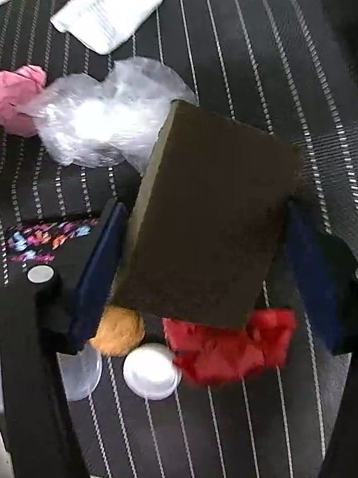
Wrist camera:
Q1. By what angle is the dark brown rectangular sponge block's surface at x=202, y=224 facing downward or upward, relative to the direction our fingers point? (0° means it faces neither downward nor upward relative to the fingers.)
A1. up by 18°

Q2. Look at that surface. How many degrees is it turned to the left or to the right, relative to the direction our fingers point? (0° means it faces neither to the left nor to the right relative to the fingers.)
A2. right by 15°

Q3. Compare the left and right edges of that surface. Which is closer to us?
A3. left

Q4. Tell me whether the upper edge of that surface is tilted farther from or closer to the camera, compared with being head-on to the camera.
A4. closer

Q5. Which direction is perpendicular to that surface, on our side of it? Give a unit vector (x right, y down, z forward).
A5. x=0.18, y=0.27, z=-0.94

